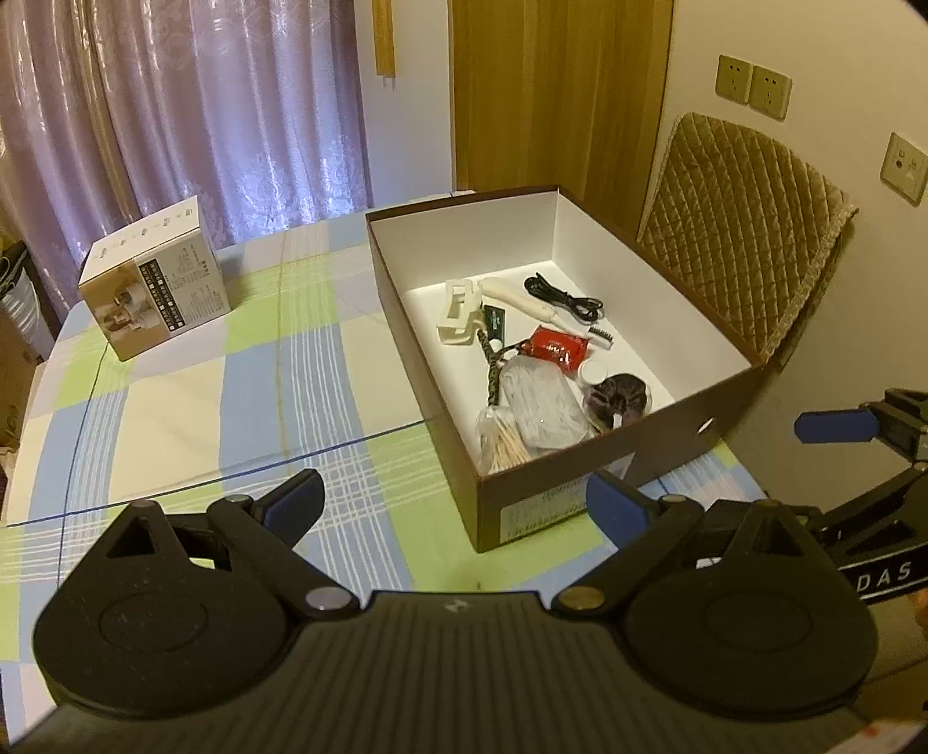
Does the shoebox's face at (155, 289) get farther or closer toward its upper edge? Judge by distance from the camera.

closer

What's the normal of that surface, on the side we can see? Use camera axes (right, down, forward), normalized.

[0.53, 0.63, -0.57]

